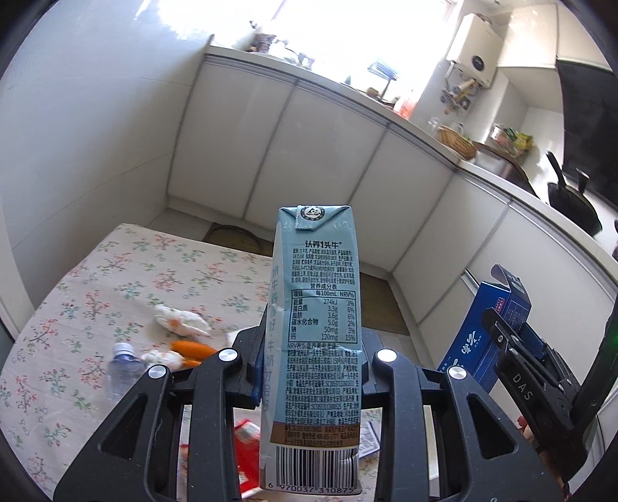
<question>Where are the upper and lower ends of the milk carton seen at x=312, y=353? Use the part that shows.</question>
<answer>x=315, y=205 and x=308, y=496</answer>
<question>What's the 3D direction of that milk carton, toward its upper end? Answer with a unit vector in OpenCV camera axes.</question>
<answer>(0.03, -0.90, 0.45)</answer>
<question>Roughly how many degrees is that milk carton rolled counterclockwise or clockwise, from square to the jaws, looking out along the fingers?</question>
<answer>Clockwise by 2°.</answer>
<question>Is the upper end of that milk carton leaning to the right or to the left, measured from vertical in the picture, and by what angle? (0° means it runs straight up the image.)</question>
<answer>To the right by 1°.</answer>
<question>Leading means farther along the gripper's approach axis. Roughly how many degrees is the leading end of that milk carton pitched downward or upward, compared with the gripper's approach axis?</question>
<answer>Upward by 49°.</answer>
